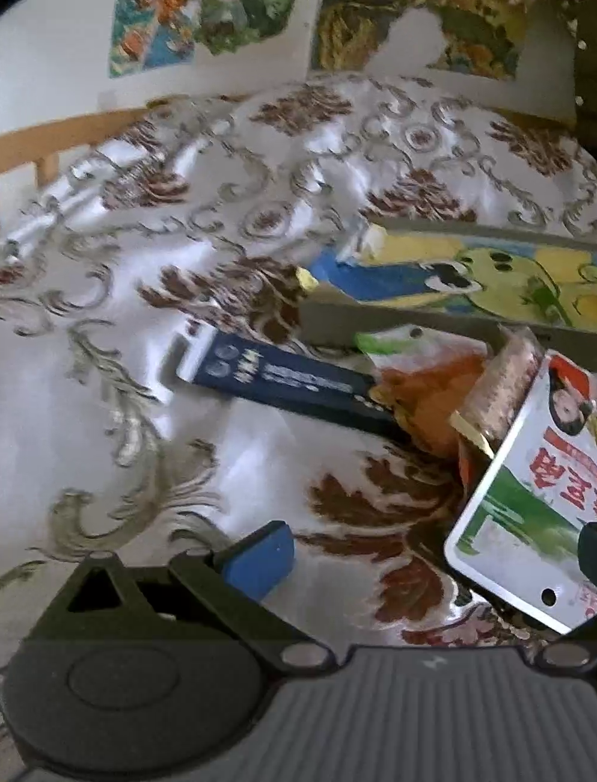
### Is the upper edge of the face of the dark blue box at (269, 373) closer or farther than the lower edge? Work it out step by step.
Normal (right, down, forward): x=0.14, y=-0.67, z=-0.73
Result: farther

